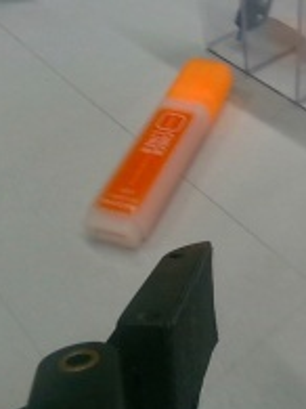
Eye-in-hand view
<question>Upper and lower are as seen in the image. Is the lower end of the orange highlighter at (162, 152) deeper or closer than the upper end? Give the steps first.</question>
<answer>Ends: lower (108, 245); upper (218, 59)
Axis, upper to lower (right, down, forward): [-0.41, 0.75, -0.52]
Result: Closer.</answer>
